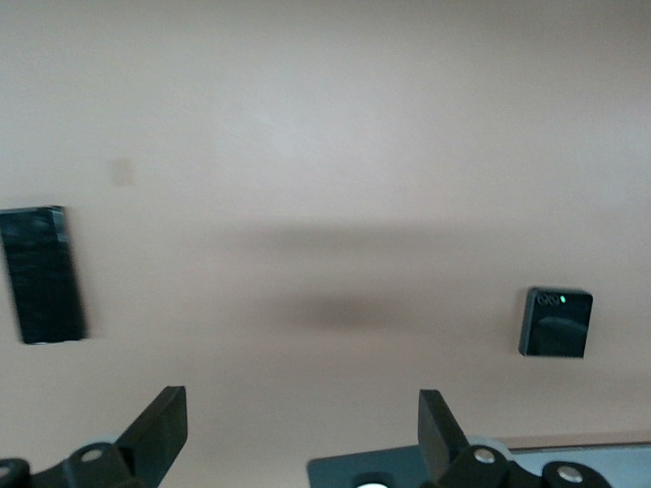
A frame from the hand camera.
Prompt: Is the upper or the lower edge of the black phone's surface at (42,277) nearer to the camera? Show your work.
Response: Normal (right, down, forward): [0.00, 0.16, -0.99]
Result: the upper edge

